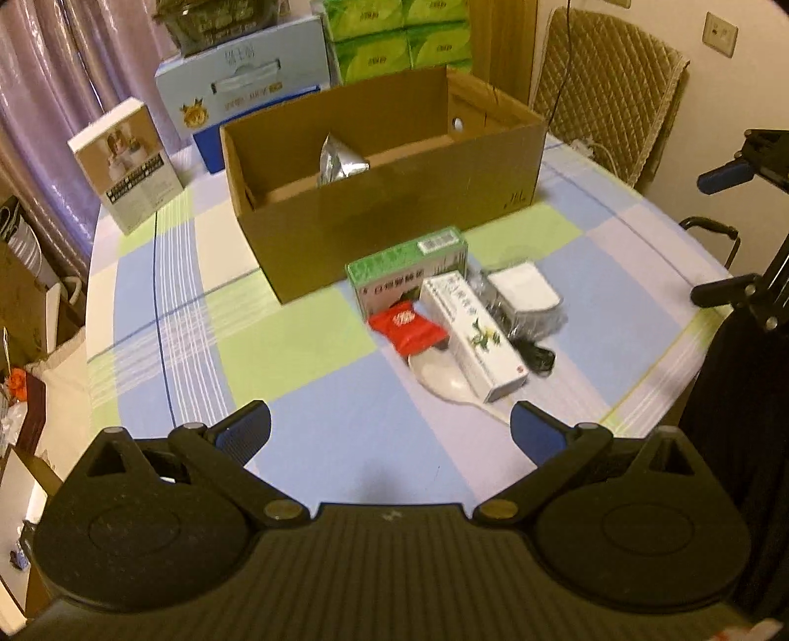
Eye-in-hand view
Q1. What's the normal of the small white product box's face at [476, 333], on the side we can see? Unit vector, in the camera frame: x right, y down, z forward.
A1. (0.02, -0.60, -0.80)

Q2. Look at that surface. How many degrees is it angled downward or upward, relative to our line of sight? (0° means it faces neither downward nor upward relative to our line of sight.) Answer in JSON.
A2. {"direction": "up", "degrees": 36}

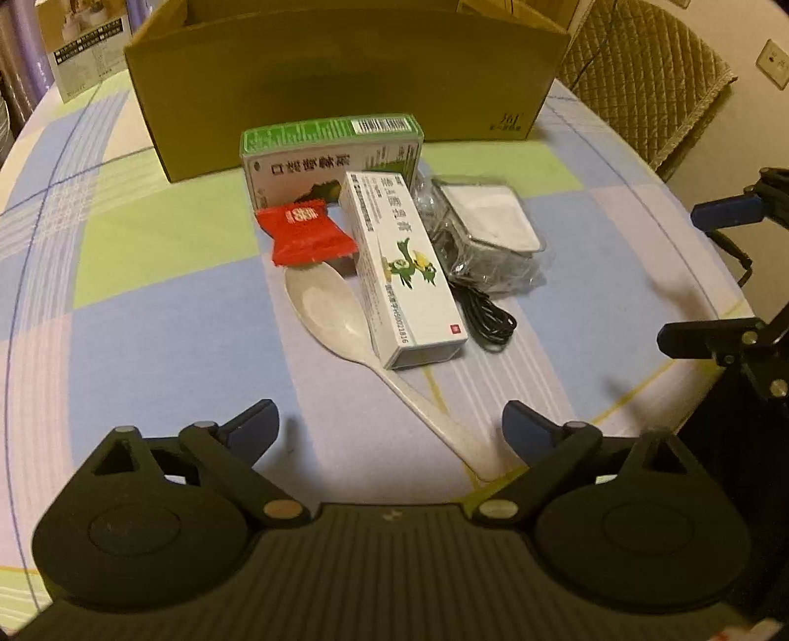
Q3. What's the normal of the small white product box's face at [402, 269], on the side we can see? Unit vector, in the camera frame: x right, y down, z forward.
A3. (0.24, -0.48, -0.84)

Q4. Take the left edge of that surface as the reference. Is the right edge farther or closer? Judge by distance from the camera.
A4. farther

